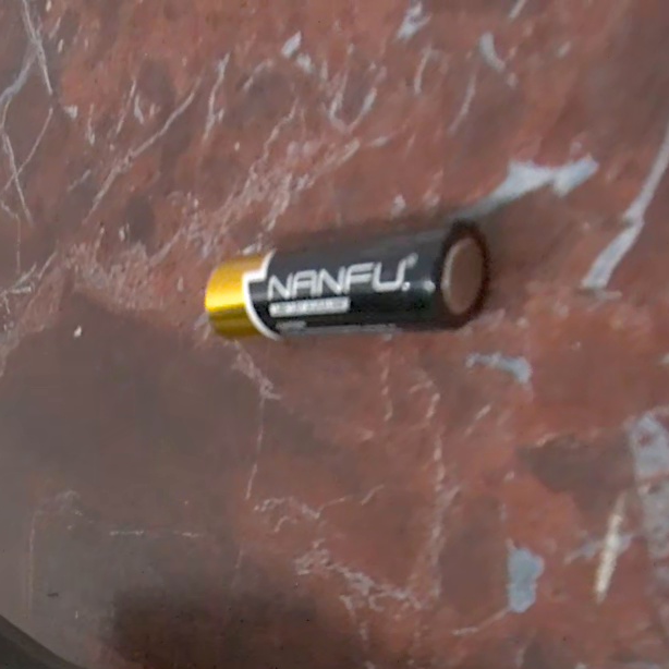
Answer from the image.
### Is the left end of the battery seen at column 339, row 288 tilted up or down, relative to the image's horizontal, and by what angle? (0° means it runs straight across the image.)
Down by 6°.

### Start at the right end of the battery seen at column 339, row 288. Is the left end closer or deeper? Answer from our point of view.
Deeper.

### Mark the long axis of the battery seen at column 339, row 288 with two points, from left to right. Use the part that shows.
column 206, row 303 and column 488, row 272

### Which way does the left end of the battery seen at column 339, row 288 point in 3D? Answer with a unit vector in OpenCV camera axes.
x=-0.80, y=0.00, z=0.60

